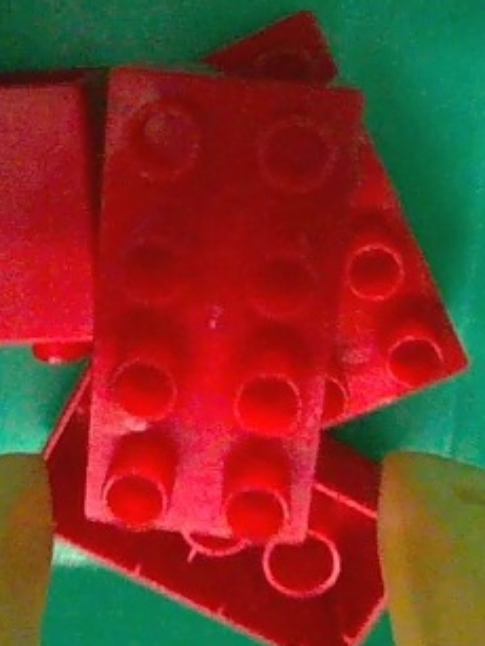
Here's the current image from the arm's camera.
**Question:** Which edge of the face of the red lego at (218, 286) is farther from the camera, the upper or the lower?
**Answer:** Lower.

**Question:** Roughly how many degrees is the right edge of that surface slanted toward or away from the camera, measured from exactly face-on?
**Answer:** Toward by 2 degrees.

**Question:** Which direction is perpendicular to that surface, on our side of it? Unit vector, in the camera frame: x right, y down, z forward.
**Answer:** [-0.01, 0.35, -0.94]

